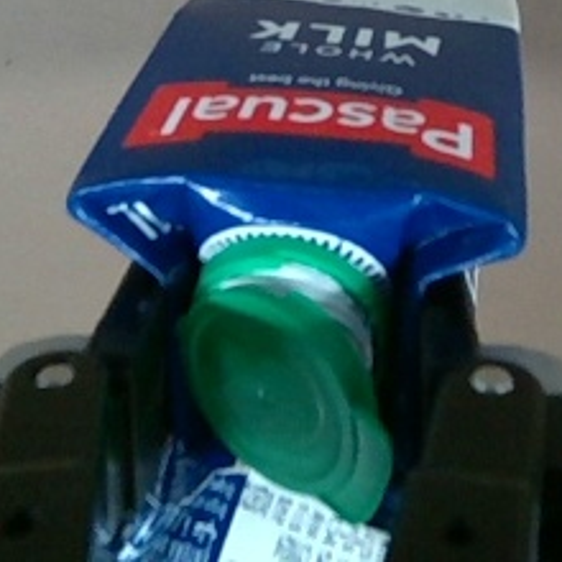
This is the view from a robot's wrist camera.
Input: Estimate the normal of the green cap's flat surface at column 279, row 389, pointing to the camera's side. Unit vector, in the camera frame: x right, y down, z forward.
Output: x=-0.47, y=0.46, z=-0.75
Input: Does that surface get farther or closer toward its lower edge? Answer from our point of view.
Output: Farther.
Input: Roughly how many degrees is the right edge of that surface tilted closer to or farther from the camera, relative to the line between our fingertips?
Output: 24 deg closer.
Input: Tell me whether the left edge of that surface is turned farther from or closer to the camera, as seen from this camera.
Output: Farther.
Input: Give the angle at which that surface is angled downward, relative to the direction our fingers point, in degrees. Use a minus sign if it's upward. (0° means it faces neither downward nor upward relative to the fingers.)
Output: 7
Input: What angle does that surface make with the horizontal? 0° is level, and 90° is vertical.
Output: 20 deg.
